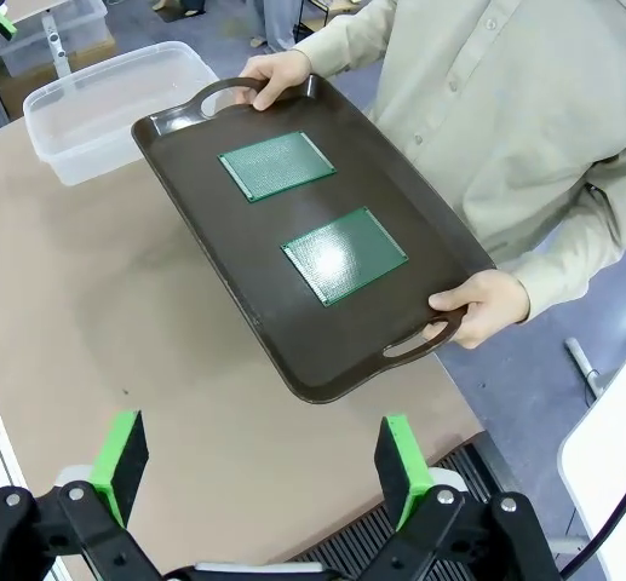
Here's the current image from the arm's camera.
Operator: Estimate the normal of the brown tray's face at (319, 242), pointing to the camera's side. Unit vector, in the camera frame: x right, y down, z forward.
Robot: x=0.22, y=-0.44, z=-0.87
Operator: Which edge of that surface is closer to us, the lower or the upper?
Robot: lower
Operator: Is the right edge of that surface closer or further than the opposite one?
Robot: further
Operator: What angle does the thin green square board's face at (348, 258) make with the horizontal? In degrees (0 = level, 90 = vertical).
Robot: 3°
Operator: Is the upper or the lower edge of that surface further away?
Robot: upper
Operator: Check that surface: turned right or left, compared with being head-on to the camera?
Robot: right
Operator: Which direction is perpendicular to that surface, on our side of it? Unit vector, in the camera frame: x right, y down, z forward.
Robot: x=0.22, y=-0.44, z=-0.87
